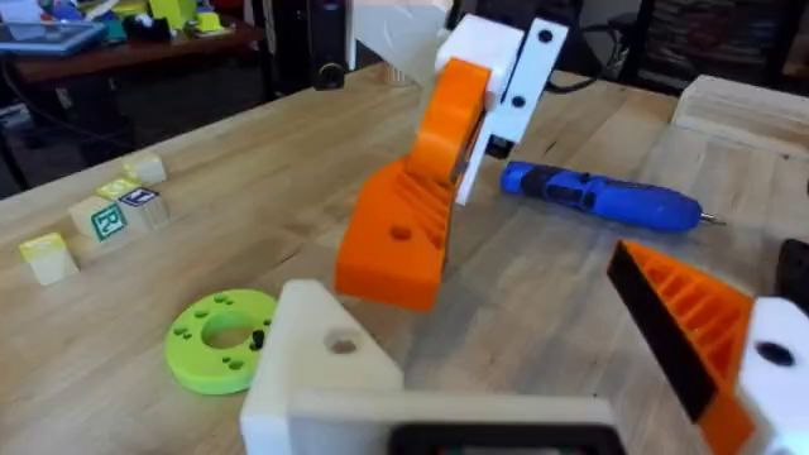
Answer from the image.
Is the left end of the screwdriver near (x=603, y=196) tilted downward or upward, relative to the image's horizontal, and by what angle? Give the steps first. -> Ends: left (x=502, y=173); right (x=724, y=225)
Result: 13° up.
